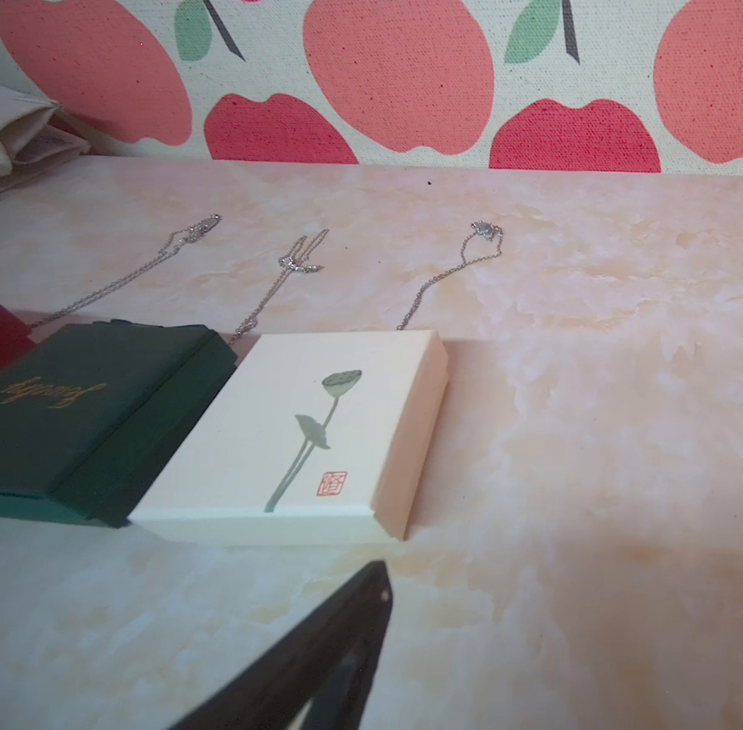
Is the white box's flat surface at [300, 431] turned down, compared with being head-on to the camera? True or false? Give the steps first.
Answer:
Normal (right, down, forward): [-0.40, -0.65, -0.64]
Result: False
